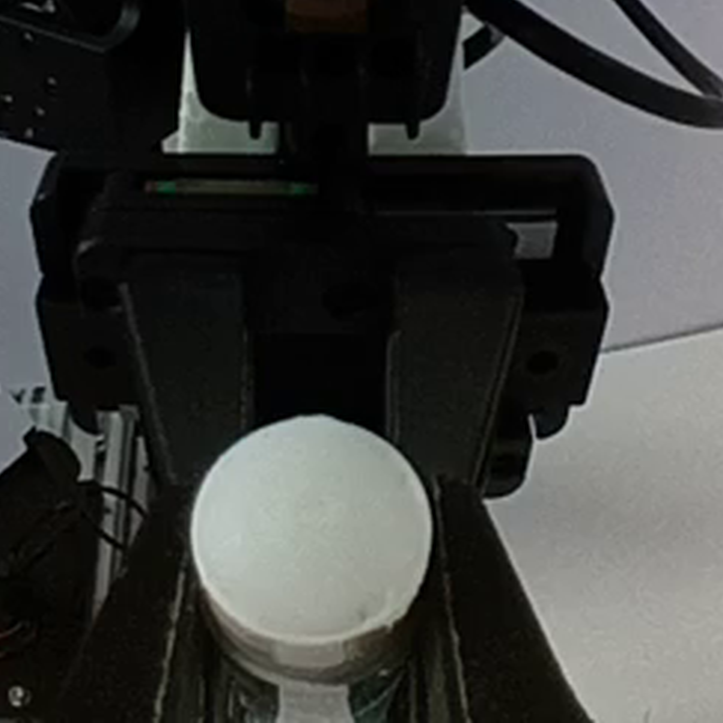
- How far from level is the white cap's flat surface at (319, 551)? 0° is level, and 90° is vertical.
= 30 degrees
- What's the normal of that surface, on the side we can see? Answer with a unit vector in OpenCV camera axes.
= x=0.02, y=-0.31, z=-0.95
